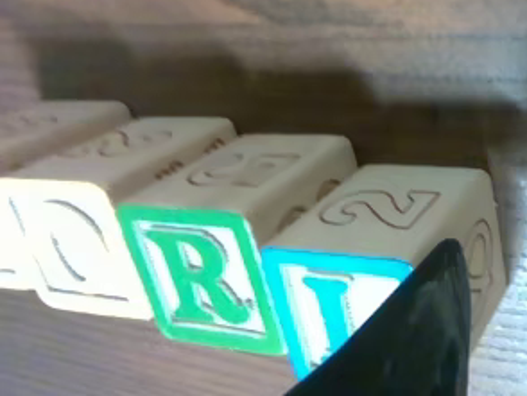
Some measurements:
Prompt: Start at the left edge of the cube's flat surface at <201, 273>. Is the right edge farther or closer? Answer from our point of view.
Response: Closer

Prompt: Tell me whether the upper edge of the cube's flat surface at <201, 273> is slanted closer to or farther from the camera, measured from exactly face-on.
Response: Closer

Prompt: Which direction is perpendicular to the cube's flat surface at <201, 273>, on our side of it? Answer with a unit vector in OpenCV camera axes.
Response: [-0.61, 0.46, -0.65]

